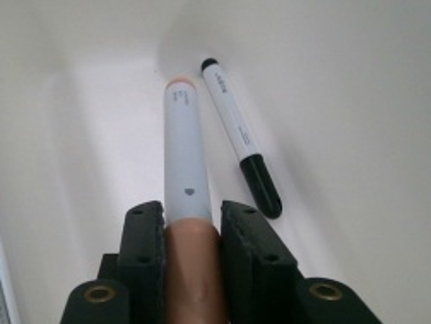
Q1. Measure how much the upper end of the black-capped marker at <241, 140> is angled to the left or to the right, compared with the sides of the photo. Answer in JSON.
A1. {"direction": "left", "degrees": 24}

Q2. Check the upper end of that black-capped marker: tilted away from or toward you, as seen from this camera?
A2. away

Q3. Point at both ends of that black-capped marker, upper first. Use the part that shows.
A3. <206, 59> and <275, 218>

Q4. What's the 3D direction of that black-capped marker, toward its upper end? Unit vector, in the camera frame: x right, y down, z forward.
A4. x=-0.34, y=-0.85, z=0.40

